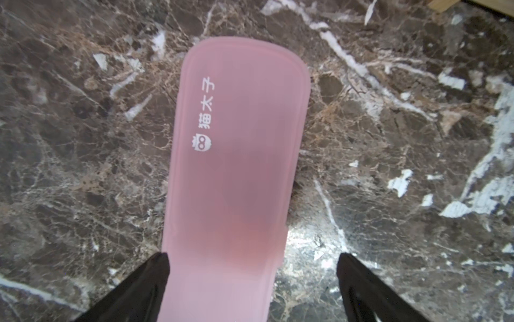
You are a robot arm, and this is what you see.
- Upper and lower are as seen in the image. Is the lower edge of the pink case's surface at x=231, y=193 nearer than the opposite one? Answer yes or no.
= No
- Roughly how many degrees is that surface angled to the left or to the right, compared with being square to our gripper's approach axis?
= Right by 1°
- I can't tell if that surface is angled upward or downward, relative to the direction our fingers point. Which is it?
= Up
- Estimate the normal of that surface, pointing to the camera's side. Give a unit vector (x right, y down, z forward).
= [0.05, 0.16, -0.99]
